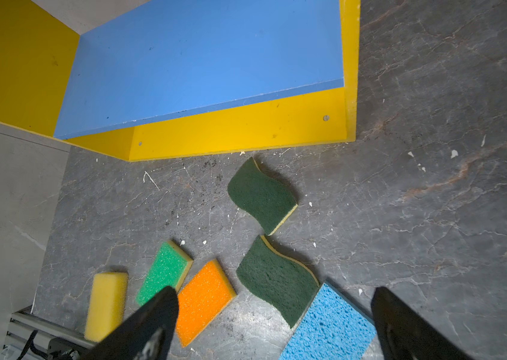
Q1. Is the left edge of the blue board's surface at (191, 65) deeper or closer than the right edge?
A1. Deeper

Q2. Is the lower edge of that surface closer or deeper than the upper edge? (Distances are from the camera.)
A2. Closer

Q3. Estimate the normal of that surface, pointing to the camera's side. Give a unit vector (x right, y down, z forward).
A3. x=-0.46, y=-0.21, z=-0.87

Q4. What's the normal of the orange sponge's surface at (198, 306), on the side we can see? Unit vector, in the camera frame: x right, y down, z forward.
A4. x=-0.45, y=-0.20, z=-0.87

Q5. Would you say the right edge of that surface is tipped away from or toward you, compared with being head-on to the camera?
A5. Toward me

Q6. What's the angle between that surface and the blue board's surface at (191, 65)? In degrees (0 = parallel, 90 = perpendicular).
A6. 0 degrees

